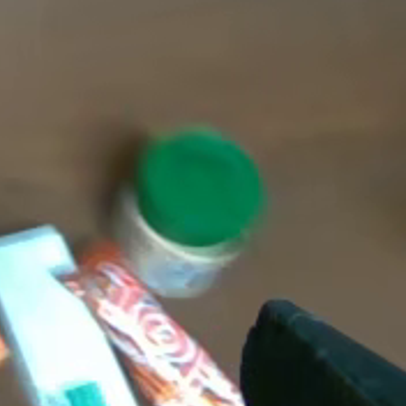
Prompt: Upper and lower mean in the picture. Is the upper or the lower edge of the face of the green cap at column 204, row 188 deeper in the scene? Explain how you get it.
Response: Normal (right, down, forward): x=0.29, y=-0.46, z=-0.84
Result: Upper.

